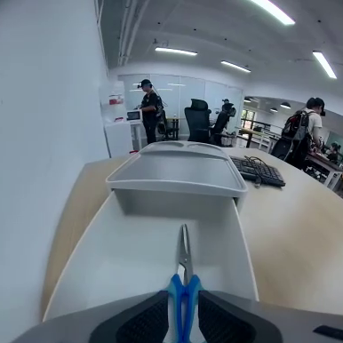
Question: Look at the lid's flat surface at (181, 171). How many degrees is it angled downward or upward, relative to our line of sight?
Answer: 68 degrees up.

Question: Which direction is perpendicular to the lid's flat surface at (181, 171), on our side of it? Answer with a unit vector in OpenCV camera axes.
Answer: (0.00, -0.92, -0.38)

